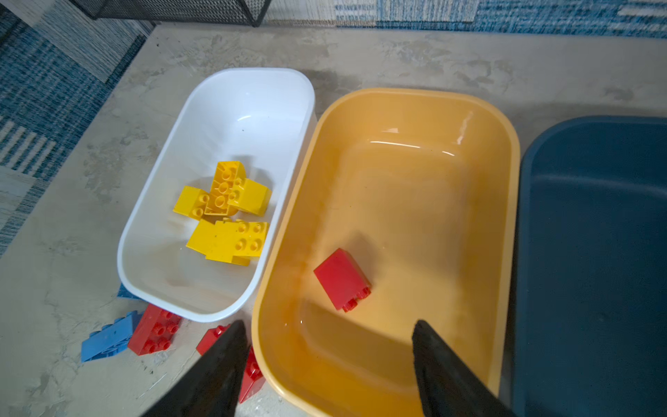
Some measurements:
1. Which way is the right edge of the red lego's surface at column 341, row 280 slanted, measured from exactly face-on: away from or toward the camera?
toward
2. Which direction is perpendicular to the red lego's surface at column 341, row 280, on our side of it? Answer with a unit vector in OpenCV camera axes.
[-0.25, -0.38, -0.89]
